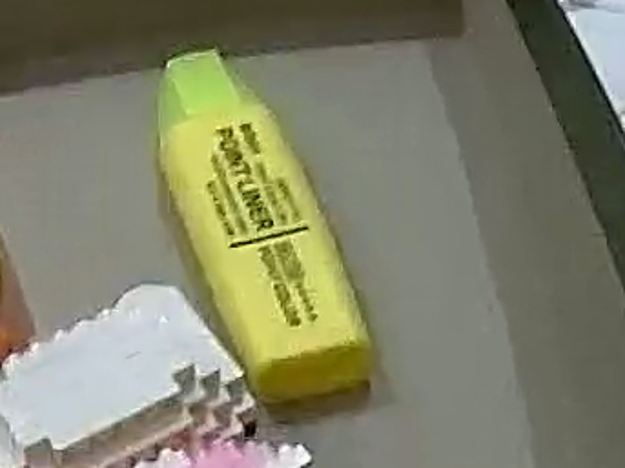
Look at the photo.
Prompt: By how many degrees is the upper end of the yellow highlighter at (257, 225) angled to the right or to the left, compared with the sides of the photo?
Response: 22° to the left

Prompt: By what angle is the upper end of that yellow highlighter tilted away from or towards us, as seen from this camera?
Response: 52° away from us

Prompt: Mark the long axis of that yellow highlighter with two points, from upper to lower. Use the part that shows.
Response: (185, 54) and (326, 399)

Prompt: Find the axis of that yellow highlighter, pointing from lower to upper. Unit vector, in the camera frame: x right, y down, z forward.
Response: (-0.27, -0.61, 0.75)

